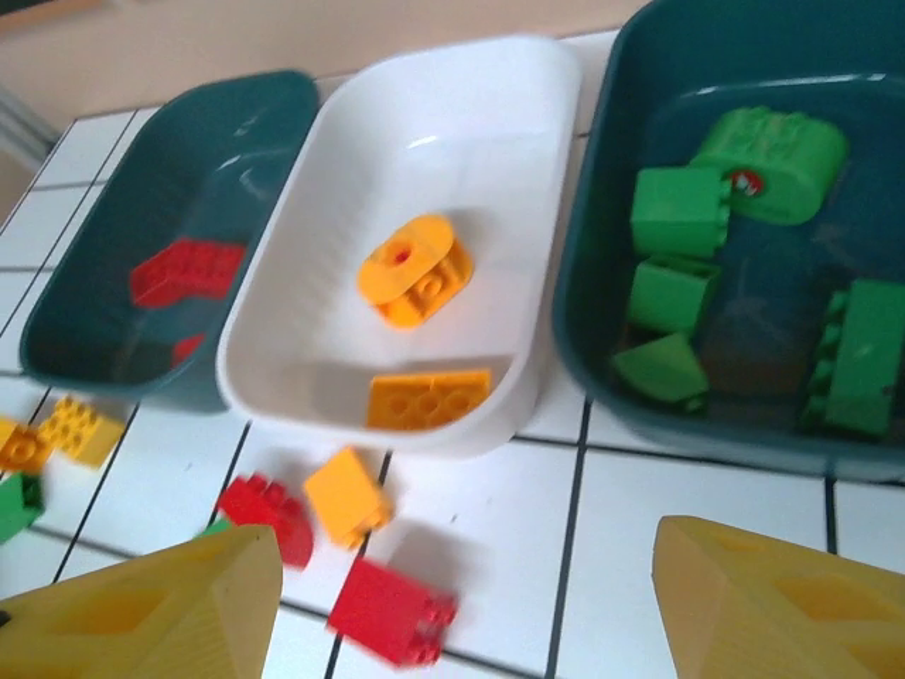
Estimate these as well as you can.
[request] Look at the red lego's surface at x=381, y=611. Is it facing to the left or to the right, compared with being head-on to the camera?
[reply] left
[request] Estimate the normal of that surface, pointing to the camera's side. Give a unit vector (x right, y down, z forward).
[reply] (-0.32, -0.44, -0.84)
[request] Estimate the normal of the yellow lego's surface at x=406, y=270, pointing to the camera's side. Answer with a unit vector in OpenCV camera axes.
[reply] (-0.33, -0.42, -0.84)
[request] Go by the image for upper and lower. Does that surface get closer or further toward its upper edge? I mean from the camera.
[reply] further
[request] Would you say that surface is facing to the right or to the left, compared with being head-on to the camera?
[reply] left
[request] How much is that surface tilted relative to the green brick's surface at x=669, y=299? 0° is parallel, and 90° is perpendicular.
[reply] 42°
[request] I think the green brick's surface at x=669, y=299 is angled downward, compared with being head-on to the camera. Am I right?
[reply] yes
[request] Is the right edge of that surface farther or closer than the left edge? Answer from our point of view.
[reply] closer
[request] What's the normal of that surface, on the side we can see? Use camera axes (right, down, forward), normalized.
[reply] (-0.55, 0.25, -0.80)
